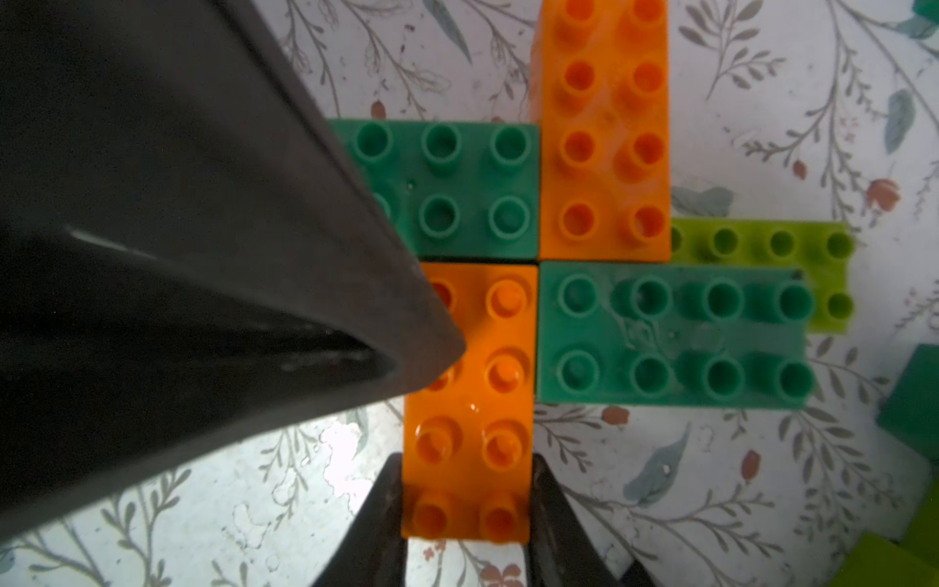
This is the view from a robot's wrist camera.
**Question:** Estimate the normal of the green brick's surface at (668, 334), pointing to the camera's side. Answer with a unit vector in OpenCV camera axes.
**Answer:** [-0.01, 0.04, -1.00]

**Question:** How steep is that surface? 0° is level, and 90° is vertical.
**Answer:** 4°.

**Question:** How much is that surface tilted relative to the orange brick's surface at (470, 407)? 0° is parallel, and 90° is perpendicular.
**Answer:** 4°.

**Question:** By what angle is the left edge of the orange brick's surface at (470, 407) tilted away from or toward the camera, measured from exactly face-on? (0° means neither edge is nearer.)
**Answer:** 0°.

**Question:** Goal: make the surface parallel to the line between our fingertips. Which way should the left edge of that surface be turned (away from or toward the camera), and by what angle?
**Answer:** 0°.

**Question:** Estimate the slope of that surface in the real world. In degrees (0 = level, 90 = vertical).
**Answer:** 0°.

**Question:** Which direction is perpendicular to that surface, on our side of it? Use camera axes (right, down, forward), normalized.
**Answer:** [0.00, -0.03, -1.00]

